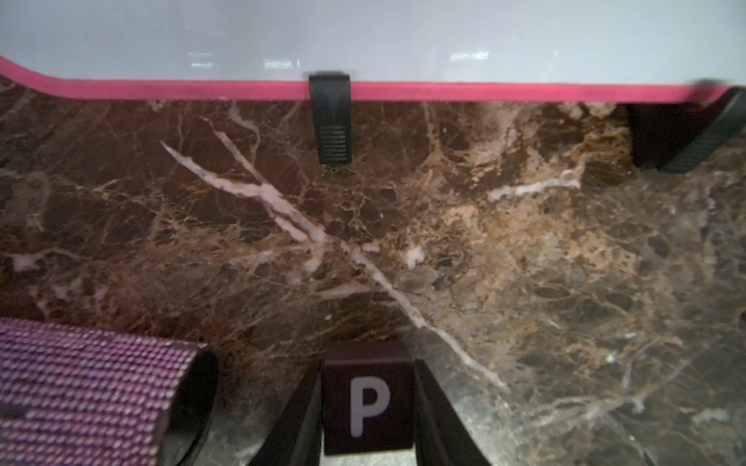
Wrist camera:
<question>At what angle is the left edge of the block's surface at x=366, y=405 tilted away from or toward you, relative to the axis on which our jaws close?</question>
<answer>Toward me by 3°.</answer>
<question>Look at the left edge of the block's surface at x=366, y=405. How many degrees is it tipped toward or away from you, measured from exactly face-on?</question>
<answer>Toward me by 3°.</answer>
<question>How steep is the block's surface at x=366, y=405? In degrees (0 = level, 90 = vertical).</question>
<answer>3°.</answer>
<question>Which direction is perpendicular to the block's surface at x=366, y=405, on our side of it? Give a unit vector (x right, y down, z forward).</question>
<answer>[0.07, -0.13, -0.99]</answer>
